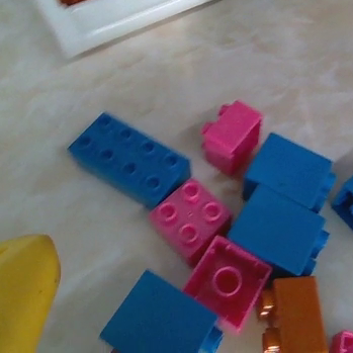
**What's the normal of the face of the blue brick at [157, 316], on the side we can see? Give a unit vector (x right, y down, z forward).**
[-0.10, -0.45, -0.89]

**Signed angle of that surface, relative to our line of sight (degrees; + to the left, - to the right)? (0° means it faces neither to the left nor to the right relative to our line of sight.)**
8

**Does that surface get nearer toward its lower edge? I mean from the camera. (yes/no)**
yes

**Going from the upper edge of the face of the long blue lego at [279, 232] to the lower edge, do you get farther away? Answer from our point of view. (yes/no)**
no

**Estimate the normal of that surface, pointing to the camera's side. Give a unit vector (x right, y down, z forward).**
[-0.10, -0.45, -0.89]

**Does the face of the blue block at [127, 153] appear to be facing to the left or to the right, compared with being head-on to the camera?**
to the left

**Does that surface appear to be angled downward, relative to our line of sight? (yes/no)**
no

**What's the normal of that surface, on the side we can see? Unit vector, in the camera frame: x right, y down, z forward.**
[-0.12, -0.43, -0.89]

